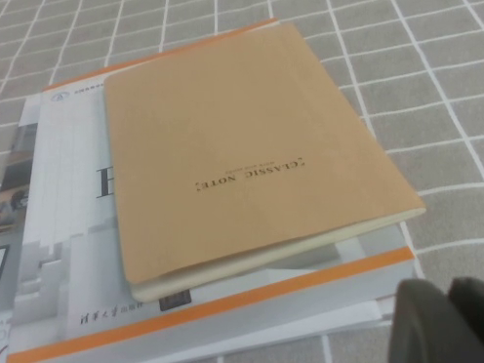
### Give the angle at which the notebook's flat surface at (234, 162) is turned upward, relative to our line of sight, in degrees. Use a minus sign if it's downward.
54

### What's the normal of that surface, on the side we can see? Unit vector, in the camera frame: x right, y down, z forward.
x=-0.19, y=-0.78, z=-0.60

